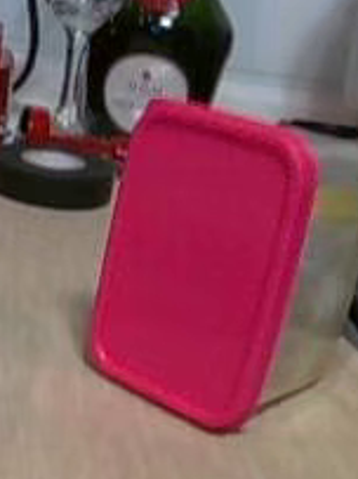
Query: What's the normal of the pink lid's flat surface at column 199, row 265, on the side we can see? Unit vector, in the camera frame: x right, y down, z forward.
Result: x=-0.54, y=0.05, z=-0.84
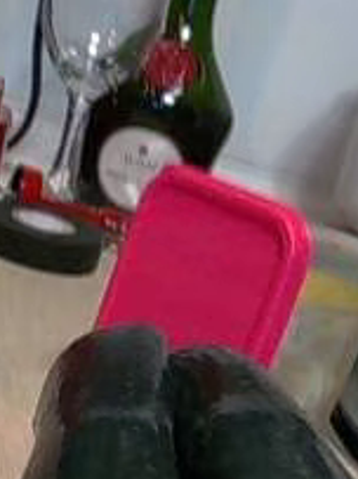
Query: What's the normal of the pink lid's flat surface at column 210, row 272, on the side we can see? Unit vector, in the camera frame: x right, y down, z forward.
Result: x=-0.56, y=-0.21, z=-0.80
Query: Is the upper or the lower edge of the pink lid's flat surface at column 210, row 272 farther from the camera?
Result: The upper edge.
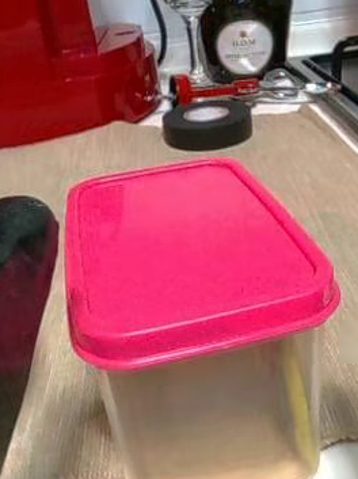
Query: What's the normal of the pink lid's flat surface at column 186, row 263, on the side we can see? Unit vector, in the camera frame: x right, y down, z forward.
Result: x=-0.13, y=-0.85, z=-0.50
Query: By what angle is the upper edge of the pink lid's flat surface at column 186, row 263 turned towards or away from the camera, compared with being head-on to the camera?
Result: 57° away from the camera.
